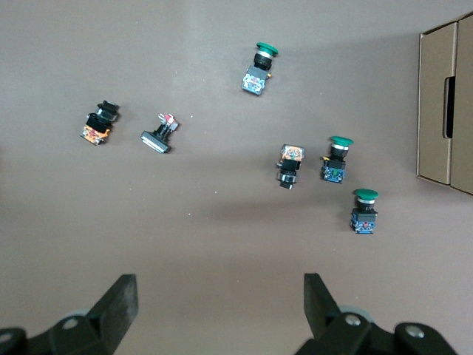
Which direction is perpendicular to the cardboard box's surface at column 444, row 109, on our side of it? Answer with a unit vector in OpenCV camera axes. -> [-0.99, 0.09, 0.06]
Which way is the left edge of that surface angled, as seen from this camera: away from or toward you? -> Away from me.
